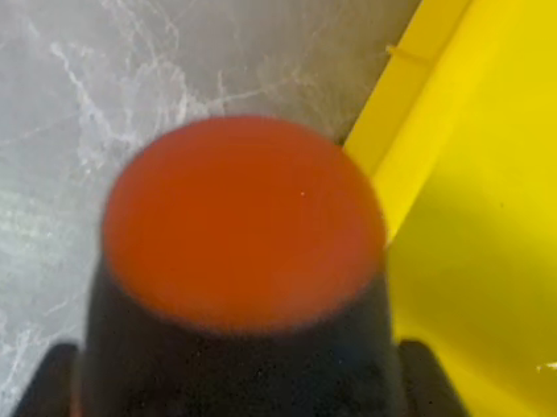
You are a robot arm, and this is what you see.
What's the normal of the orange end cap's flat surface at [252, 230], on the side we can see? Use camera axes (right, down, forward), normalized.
(0.05, -0.56, -0.82)
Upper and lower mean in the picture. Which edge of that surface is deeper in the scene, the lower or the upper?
Upper.
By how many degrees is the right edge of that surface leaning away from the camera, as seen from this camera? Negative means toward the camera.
2
